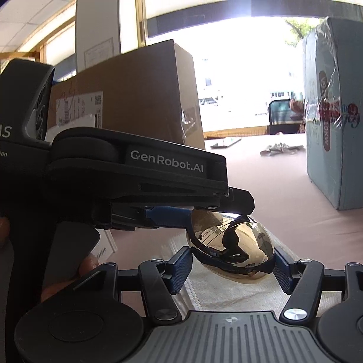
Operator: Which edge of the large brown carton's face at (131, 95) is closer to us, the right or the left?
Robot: right
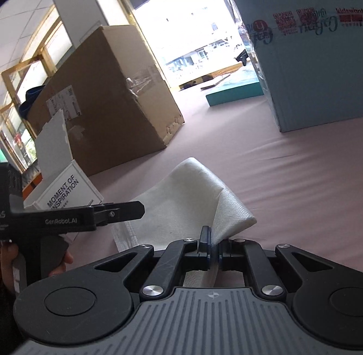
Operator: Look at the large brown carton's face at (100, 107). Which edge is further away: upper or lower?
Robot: lower
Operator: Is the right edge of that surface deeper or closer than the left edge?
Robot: closer
